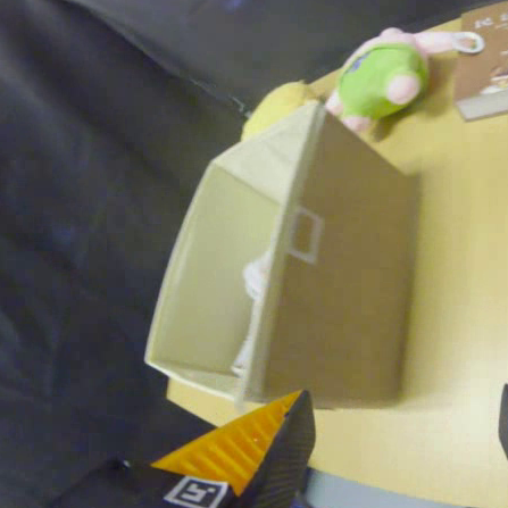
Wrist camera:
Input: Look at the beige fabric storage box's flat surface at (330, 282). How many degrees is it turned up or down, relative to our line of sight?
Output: 7 degrees up
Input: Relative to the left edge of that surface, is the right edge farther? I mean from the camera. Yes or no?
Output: yes
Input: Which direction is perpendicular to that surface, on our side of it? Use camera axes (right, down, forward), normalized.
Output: x=0.57, y=-0.13, z=-0.81
